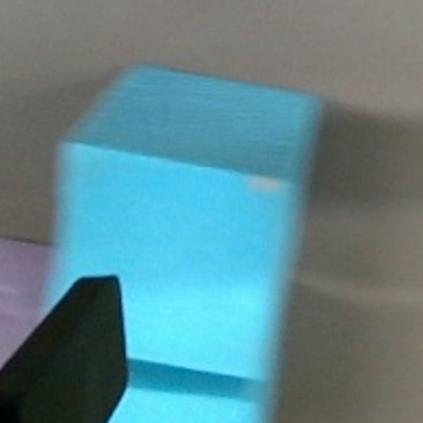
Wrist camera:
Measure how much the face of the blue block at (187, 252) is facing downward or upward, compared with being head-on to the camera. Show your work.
Normal (right, down, forward): x=-0.22, y=0.49, z=-0.84
Result: 33° down.
